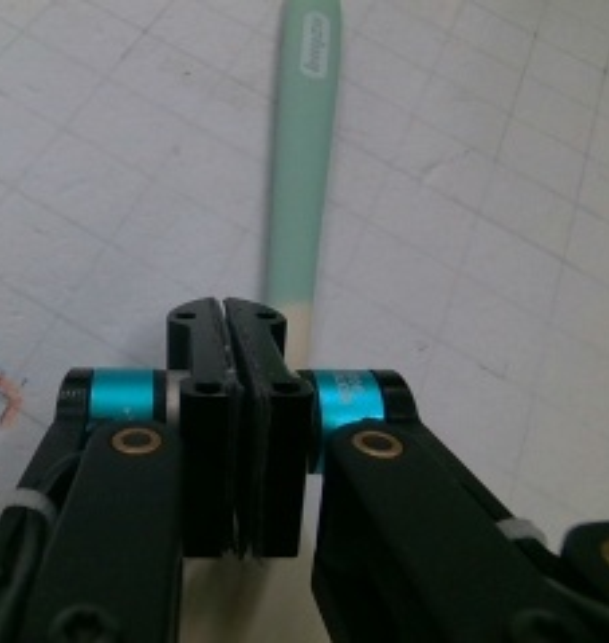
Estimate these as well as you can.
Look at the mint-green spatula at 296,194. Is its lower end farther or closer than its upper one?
closer
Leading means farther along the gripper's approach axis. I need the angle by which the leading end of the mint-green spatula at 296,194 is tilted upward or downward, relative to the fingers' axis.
49 degrees up
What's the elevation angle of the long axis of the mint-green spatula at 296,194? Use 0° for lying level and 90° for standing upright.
2 degrees
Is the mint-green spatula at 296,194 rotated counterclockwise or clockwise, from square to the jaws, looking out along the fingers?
CW
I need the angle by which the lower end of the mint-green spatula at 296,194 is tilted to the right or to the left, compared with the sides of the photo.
5 degrees left
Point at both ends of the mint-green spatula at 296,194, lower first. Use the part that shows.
281,365 and 313,0
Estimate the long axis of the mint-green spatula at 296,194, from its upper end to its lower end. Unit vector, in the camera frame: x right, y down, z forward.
(-0.07, 0.91, -0.41)
